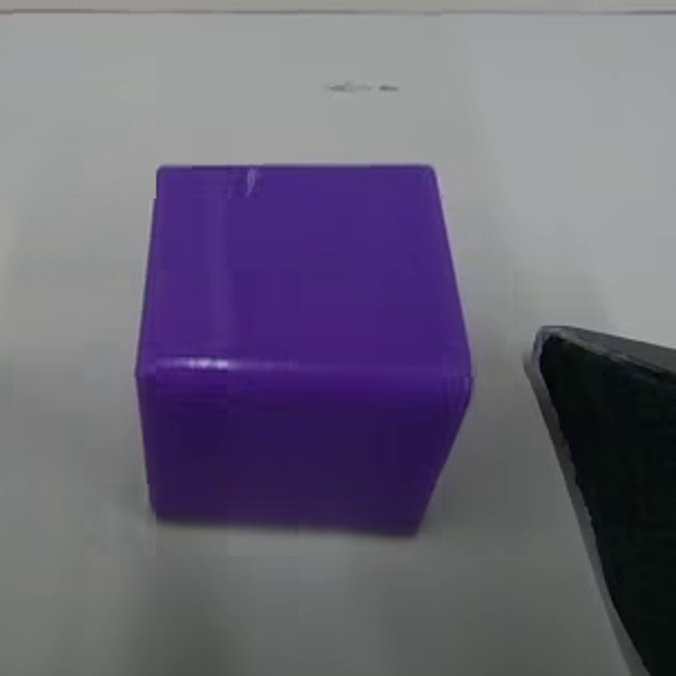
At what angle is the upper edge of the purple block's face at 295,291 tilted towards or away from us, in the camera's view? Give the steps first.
Normal (right, down, forward): [0.13, -0.58, -0.80]
Result: Away by 39°
